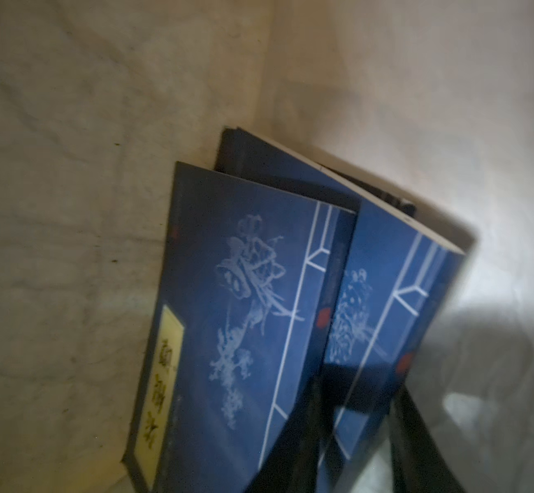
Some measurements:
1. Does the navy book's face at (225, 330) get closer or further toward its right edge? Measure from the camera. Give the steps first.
Normal (right, down, forward): x=-0.75, y=-0.02, z=-0.66
Result: Closer.
